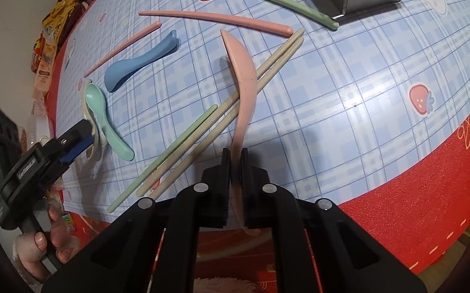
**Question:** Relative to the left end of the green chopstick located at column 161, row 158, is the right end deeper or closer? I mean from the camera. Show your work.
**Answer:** Ends: right column 216, row 104; left column 108, row 212
Axis, left to right (right, down, forward): [0.73, -0.60, -0.33]
Result: closer

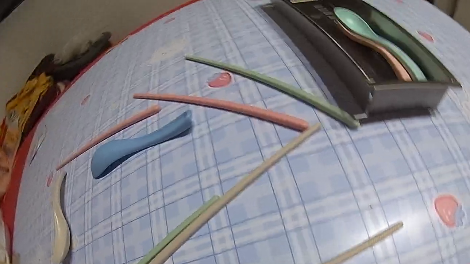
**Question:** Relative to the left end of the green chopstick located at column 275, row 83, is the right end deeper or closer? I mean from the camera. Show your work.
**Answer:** Ends: right column 358, row 126; left column 185, row 57
Axis, left to right (right, down, forward): [0.68, 0.42, -0.60]
Result: closer

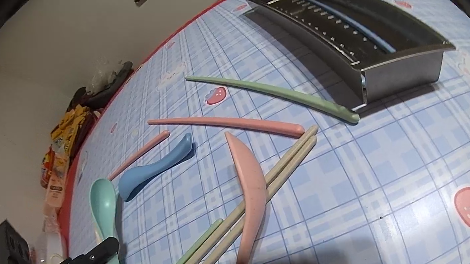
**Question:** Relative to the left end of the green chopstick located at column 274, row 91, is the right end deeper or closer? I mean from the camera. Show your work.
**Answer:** Ends: right column 359, row 120; left column 185, row 78
Axis, left to right (right, down, forward): [0.63, 0.29, -0.72]
Result: closer

